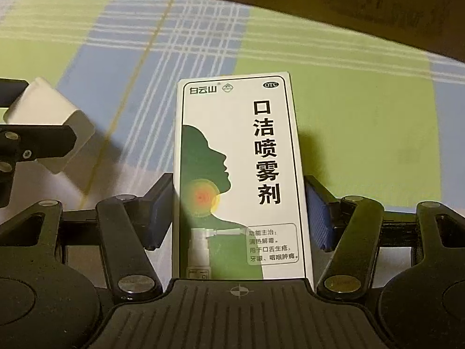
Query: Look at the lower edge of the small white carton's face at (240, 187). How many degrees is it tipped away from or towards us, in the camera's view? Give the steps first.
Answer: Normal (right, down, forward): [-0.11, -0.31, -0.95]
Result: towards by 16°
